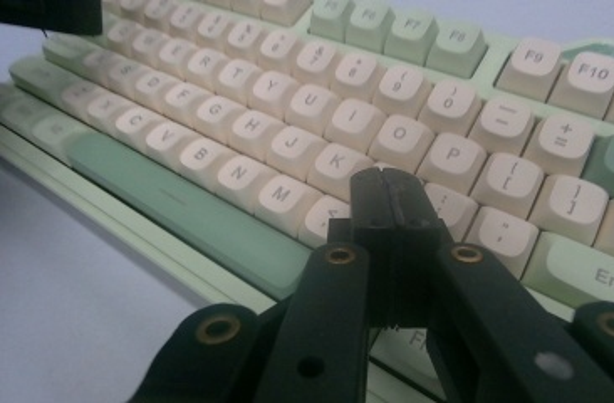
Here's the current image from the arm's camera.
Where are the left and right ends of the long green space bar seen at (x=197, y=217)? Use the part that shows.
(x=74, y=141) and (x=299, y=280)
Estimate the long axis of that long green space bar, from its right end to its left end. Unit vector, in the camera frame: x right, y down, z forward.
[-0.79, -0.42, 0.44]
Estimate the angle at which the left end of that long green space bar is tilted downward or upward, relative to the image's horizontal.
upward by 32°
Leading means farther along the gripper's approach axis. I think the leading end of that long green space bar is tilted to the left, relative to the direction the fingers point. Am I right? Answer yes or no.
yes
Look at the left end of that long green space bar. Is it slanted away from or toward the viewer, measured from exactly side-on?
away from the viewer
